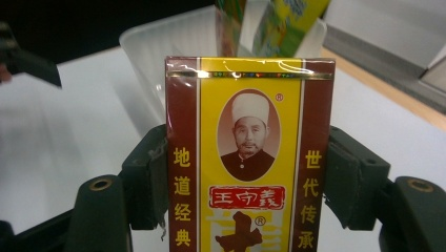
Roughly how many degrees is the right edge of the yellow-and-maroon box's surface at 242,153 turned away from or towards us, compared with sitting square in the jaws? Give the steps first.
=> Normal (right, down, forward): (-0.01, 0.14, -0.99)
Line between the fingertips: (1.00, 0.01, 0.01)
Result: Towards us by 1°
